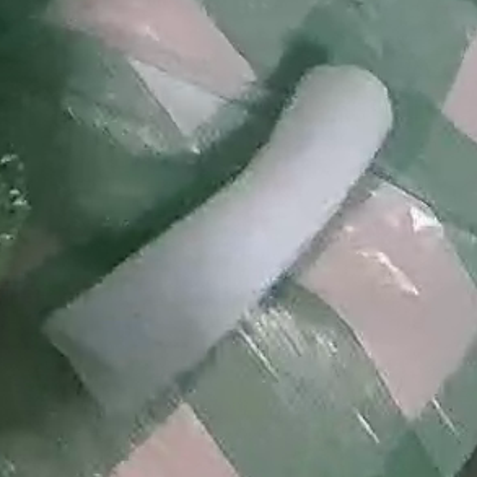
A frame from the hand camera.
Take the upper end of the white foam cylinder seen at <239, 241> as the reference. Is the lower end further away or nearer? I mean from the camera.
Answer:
nearer
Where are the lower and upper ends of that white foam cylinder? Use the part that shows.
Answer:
<85, 389> and <380, 80>
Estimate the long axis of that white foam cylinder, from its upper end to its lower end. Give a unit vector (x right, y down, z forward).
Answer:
[-0.62, 0.60, -0.50]
